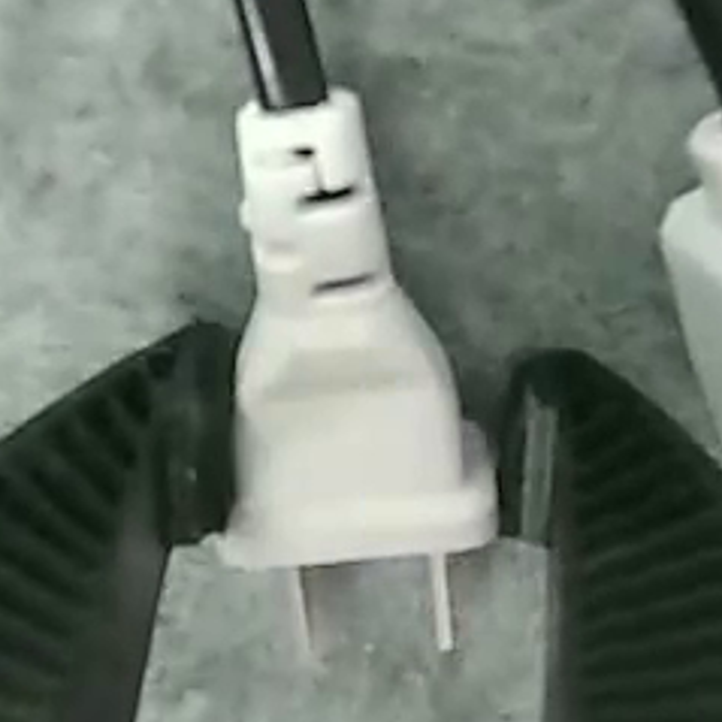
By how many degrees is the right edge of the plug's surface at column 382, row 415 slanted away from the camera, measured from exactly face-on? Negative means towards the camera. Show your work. Normal (right, down, forward): x=-0.07, y=0.43, z=-0.90
Result: -4
